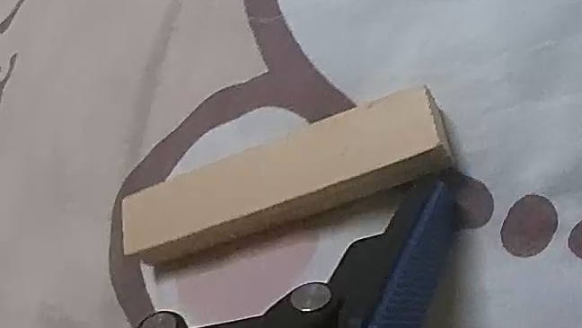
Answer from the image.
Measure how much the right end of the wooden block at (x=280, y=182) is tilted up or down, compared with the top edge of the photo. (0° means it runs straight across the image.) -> 18° up
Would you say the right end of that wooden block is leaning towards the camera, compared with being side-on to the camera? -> Yes
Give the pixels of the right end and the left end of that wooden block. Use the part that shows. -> (x=444, y=126) and (x=119, y=235)
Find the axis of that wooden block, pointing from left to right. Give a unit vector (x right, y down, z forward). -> [0.84, -0.29, -0.45]
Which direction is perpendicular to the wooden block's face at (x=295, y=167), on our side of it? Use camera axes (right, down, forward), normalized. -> [-0.54, -0.37, -0.76]
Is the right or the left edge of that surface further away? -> The left edge
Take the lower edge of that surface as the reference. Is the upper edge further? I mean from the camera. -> Yes
